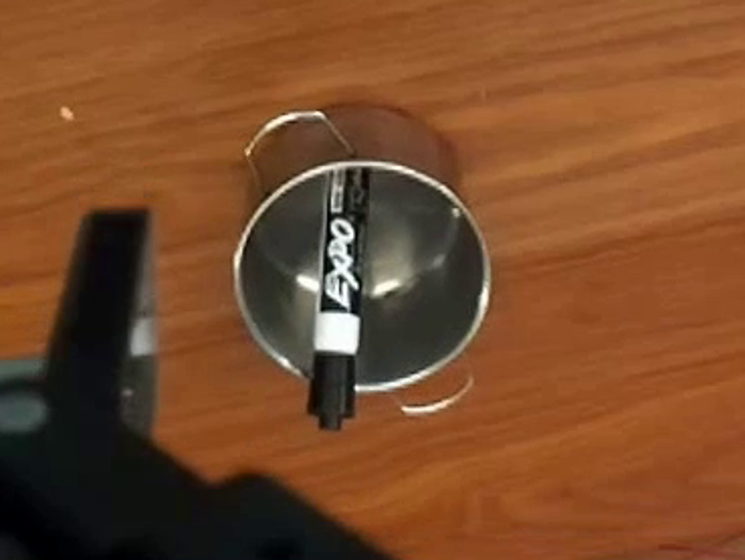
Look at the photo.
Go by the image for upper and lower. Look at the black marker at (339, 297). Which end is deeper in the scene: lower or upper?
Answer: the upper end
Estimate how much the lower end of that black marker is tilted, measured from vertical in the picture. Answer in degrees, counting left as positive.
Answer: 4
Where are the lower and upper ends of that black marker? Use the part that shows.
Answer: (329, 429) and (348, 167)
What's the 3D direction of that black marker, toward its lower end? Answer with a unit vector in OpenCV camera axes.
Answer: (-0.07, 0.98, -0.17)
